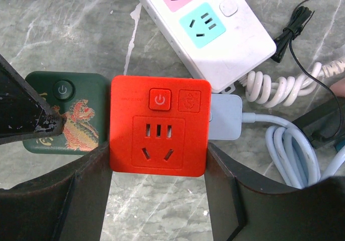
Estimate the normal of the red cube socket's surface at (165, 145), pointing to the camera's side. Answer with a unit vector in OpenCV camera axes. (-0.03, 0.08, -1.00)
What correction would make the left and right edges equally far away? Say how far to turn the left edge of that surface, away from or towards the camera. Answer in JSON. {"turn": "towards", "degrees": 4}
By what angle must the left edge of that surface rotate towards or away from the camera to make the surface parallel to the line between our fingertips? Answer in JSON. {"turn": "towards", "degrees": 2}
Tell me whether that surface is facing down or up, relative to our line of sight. down
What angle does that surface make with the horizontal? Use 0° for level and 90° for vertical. 7°
